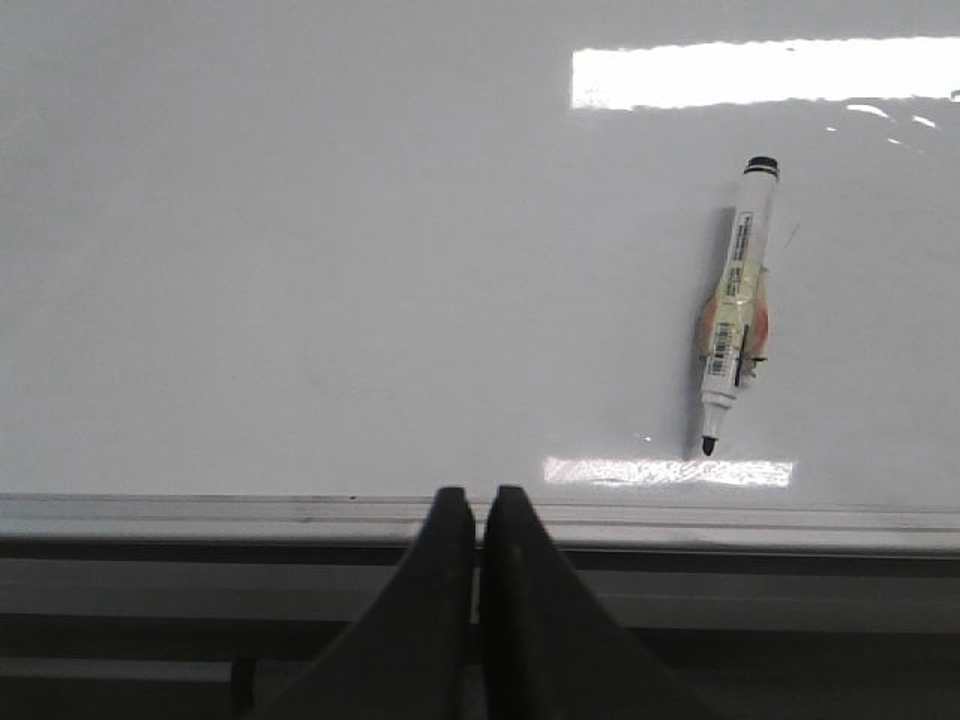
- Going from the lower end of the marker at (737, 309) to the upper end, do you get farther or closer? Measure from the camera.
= Farther.
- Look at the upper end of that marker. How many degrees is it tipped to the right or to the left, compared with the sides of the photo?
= Right by 10 degrees.
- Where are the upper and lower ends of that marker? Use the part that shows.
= (764, 156) and (711, 456)
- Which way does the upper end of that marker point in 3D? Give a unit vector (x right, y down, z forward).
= (0.23, -0.96, 0.14)
